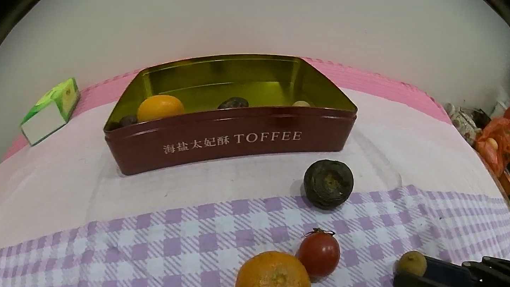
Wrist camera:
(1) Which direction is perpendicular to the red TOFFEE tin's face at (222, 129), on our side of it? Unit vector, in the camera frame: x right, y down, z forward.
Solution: x=0.20, y=0.59, z=-0.78
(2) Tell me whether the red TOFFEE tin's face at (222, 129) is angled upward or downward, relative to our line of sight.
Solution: down
